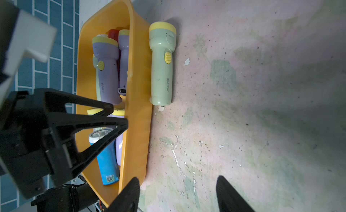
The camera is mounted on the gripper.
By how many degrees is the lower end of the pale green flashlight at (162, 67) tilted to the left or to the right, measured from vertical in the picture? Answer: 0°
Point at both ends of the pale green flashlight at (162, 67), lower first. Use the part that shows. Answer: (162, 105) and (161, 21)
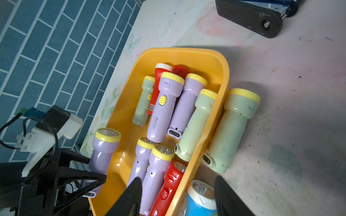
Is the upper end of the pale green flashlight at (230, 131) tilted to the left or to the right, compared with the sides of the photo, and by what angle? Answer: 23° right
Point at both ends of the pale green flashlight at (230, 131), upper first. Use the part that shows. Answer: (248, 90) and (213, 170)
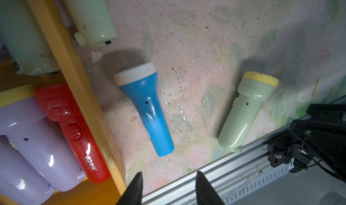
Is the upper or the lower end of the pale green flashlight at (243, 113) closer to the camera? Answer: Upper
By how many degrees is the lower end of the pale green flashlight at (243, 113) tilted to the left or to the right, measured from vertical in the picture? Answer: 26° left
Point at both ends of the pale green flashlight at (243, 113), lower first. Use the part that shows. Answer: (226, 149) and (263, 73)
